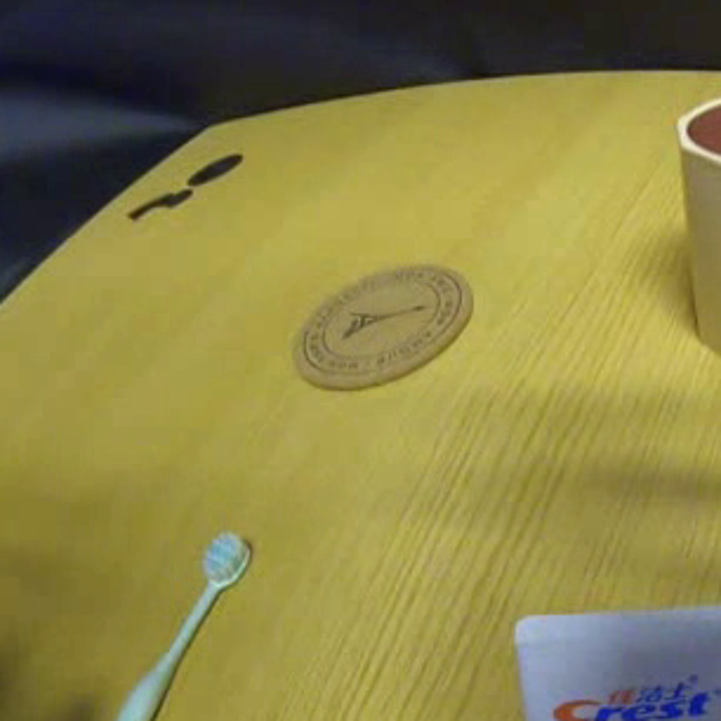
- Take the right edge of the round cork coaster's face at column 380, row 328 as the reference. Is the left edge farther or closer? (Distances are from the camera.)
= Farther
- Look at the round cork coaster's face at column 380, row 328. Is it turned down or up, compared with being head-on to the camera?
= Up
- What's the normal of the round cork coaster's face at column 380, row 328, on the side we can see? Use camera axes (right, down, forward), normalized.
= (-0.40, -0.70, -0.59)
